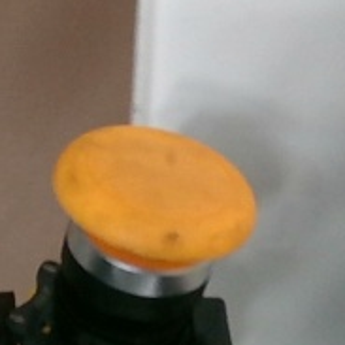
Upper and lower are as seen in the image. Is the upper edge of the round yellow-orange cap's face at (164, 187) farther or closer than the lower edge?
farther
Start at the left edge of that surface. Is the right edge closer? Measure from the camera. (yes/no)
no
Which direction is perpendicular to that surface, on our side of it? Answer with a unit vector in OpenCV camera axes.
x=0.22, y=-0.78, z=-0.58
